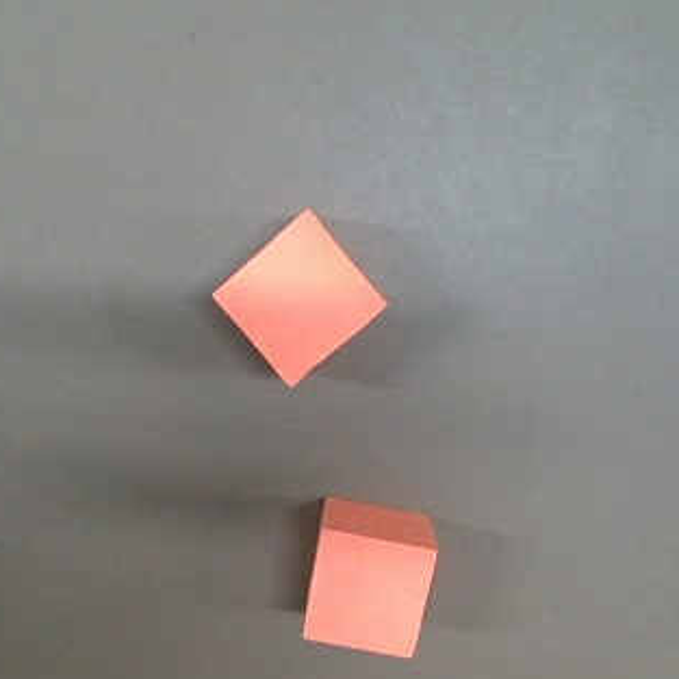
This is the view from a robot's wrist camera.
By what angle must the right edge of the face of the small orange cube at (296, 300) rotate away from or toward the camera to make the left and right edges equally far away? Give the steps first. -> Normal (right, down, forward): x=-0.02, y=0.10, z=-0.99
Result: turn it away from the camera by 4°
